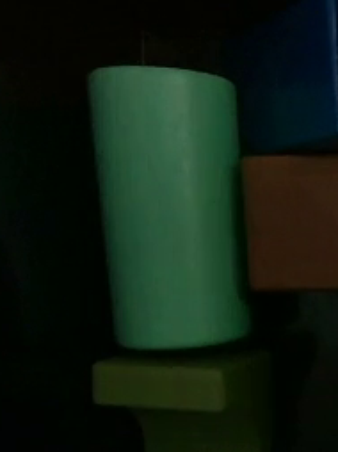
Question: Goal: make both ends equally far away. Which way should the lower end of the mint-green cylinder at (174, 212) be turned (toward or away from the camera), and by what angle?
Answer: 0 deg

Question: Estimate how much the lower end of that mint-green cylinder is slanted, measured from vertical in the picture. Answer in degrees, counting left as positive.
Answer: -5

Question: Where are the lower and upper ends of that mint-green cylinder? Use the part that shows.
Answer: (185, 348) and (162, 67)

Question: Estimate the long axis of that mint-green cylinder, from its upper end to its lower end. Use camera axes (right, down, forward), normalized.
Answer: x=0.04, y=1.00, z=0.03

